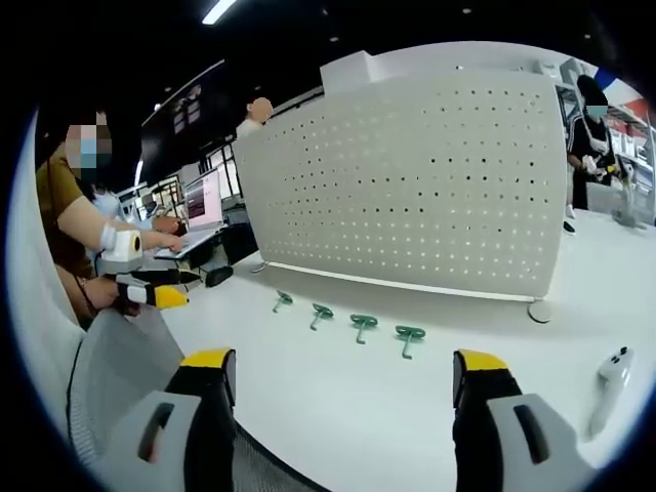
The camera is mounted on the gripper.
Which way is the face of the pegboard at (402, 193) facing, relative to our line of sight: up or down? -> down
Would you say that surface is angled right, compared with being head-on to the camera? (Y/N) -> N
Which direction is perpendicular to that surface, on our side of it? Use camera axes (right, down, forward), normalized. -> (-0.57, 0.40, -0.72)
